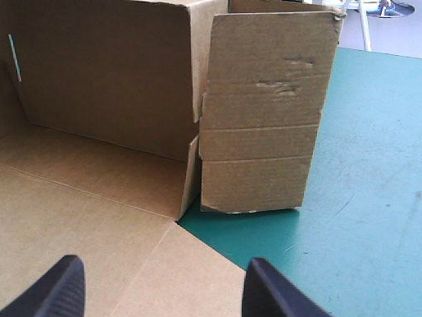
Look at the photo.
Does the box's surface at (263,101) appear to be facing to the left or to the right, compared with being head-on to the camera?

Right.

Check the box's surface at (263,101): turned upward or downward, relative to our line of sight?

Down.

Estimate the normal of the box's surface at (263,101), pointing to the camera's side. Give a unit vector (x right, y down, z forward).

x=0.20, y=0.54, z=-0.82

